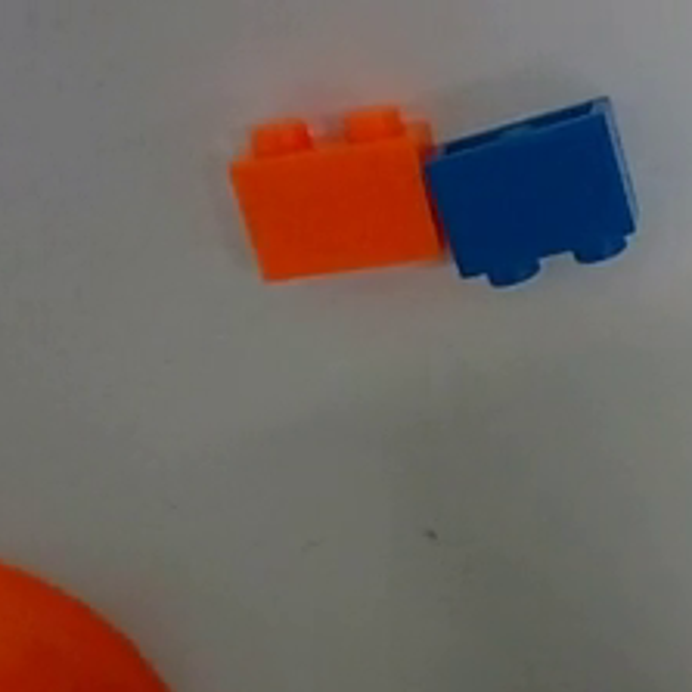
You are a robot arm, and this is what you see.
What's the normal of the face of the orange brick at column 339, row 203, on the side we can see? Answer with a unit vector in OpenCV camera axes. (-0.22, 0.34, -0.91)
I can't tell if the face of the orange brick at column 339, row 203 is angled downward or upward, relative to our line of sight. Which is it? Downward
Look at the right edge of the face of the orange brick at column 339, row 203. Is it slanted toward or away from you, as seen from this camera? Toward me
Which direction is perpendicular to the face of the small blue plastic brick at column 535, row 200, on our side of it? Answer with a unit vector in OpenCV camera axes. (-0.21, 0.35, -0.91)
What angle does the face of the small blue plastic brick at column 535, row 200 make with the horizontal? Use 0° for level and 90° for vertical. 2 degrees
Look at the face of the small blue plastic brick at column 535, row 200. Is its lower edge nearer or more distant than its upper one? More distant
